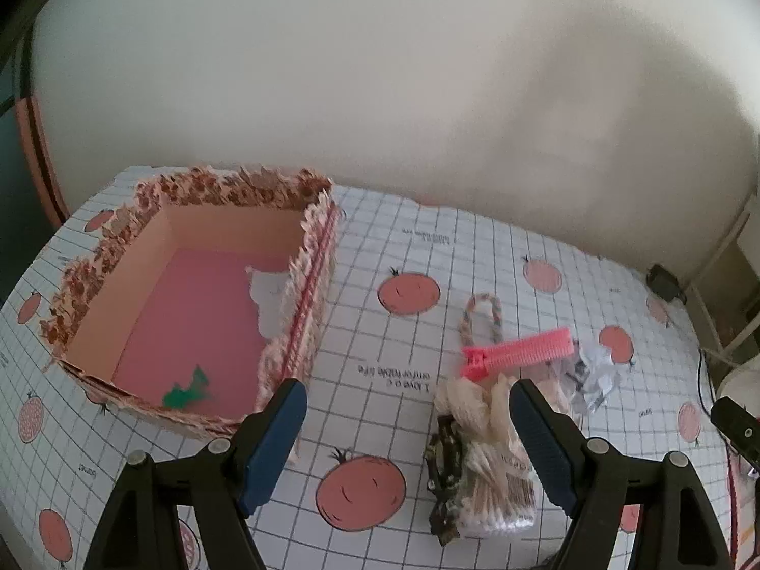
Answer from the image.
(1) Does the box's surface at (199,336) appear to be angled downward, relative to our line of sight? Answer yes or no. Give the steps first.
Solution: Normal (right, down, forward): x=0.08, y=-0.65, z=-0.76
Result: No.
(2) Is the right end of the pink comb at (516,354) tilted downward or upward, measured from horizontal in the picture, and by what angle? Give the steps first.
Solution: Ends: right (572,339); left (460,367)
Result: 14° up.
